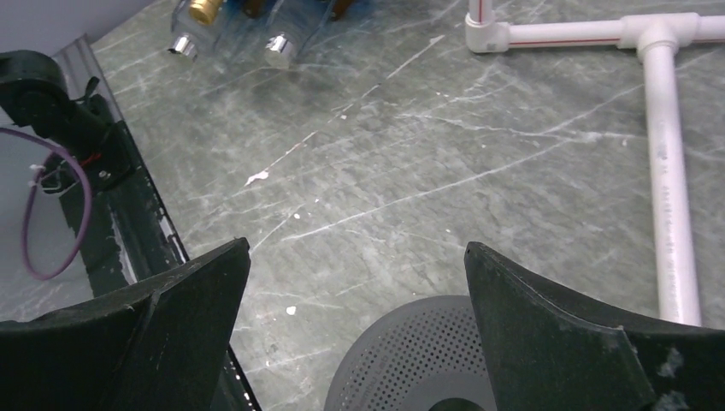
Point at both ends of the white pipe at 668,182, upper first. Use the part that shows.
657,42 and 680,323
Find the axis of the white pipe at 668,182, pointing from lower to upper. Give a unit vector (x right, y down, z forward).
[0.23, -0.91, 0.35]
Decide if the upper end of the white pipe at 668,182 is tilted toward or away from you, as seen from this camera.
Away.
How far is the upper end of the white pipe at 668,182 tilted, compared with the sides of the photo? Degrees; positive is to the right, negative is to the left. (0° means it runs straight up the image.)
-5
